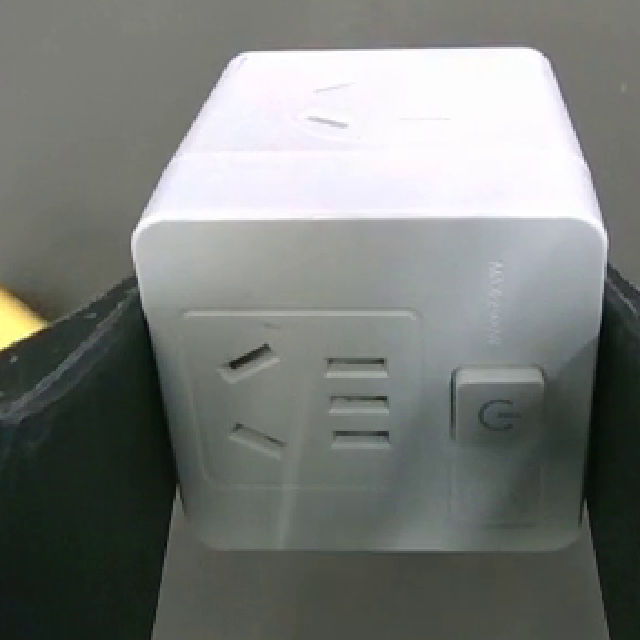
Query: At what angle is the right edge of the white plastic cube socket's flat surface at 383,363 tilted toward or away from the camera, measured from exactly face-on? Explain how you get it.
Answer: Normal (right, down, forward): [-0.13, 0.56, -0.82]
Result: toward the camera by 5 degrees
